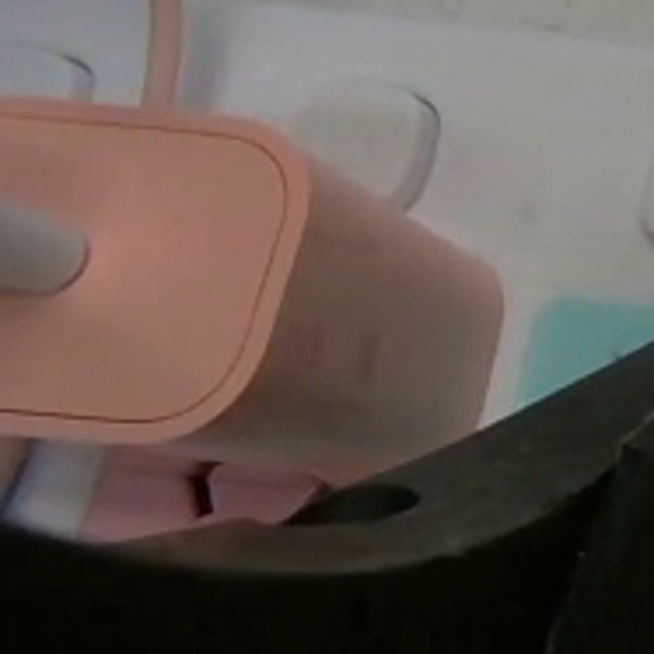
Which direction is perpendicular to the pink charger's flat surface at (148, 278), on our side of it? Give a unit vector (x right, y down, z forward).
x=-0.43, y=-0.23, z=-0.87

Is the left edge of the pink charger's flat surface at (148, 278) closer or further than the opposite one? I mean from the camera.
further

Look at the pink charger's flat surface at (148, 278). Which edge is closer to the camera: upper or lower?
the lower edge

